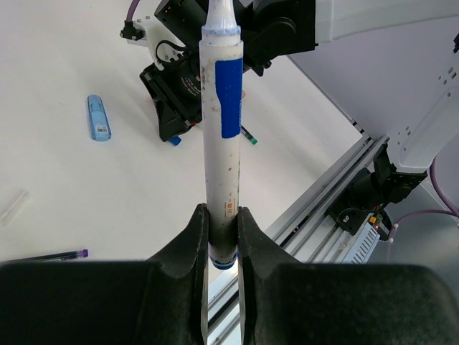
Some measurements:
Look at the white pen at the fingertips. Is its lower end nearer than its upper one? Nope
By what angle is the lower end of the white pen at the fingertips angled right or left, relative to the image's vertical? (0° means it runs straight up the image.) 0°
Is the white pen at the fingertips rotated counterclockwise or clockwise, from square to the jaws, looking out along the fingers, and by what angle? 0°
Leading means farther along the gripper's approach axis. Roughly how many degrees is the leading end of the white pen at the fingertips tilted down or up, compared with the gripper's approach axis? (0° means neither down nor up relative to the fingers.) Up by 74°
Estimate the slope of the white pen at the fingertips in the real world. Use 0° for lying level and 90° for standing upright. 57°
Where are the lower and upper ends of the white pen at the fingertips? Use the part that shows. (223, 269) and (221, 0)
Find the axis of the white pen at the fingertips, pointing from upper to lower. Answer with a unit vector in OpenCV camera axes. (-0.01, 0.84, 0.55)
